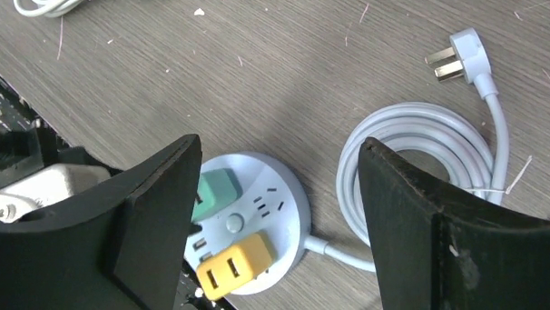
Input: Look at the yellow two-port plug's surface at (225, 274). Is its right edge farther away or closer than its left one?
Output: closer
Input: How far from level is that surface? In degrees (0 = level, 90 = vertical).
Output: 4 degrees
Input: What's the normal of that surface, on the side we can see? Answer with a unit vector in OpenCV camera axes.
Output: (-0.28, 0.06, -0.96)
